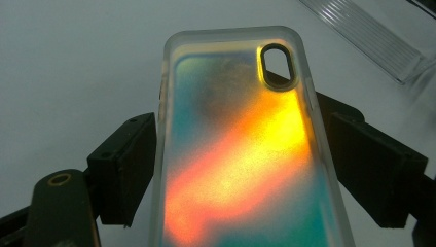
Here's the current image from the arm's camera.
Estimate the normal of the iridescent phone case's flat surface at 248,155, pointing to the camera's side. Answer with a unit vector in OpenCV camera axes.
(-0.06, -0.39, -0.92)
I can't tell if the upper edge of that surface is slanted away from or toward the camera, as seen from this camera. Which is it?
away
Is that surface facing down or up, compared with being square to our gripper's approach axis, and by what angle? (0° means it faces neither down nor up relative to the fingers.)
41° up
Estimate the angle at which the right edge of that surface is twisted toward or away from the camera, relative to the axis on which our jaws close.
3° toward
